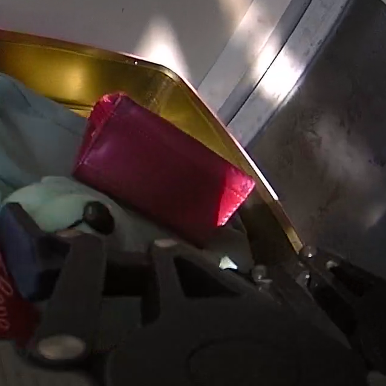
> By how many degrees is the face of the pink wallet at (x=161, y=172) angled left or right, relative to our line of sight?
16 degrees right
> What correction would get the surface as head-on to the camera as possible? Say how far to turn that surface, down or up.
turn it 8 degrees up
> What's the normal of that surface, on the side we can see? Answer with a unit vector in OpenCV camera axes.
(0.35, 0.19, -0.92)
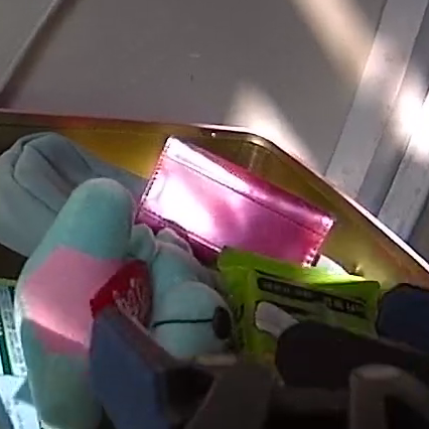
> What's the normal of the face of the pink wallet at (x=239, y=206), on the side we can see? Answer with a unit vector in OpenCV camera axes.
(-0.09, 0.02, -1.00)
